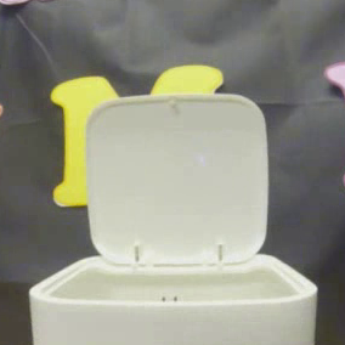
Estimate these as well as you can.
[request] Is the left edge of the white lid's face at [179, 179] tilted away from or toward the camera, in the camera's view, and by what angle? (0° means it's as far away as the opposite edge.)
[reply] 4° away from the camera.
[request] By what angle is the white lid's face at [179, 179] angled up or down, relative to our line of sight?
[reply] 1° up.
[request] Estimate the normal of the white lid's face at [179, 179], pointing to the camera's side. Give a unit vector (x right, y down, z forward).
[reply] [-0.08, -0.03, -1.00]
